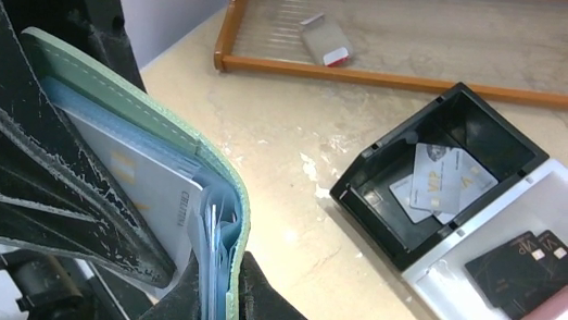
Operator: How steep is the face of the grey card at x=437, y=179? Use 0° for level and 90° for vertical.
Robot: 1 deg
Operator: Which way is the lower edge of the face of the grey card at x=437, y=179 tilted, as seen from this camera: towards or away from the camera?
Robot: towards
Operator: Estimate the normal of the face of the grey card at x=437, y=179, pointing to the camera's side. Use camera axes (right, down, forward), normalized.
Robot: x=-0.03, y=-0.44, z=-0.90
